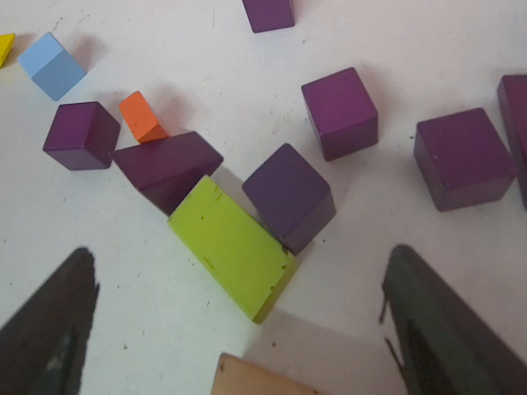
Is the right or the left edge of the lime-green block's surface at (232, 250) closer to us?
the right edge
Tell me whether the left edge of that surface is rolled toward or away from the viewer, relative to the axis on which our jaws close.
away from the viewer
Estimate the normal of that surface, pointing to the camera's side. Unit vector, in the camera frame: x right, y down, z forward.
[-0.21, -0.31, -0.93]
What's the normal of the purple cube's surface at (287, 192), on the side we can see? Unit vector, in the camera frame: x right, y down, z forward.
[-0.21, -0.27, -0.94]
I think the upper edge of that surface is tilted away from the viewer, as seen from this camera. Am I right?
yep
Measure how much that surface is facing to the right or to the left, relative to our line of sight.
9 deg to the left
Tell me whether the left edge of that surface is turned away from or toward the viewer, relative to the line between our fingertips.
away from the viewer
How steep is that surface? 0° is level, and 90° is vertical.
4 deg
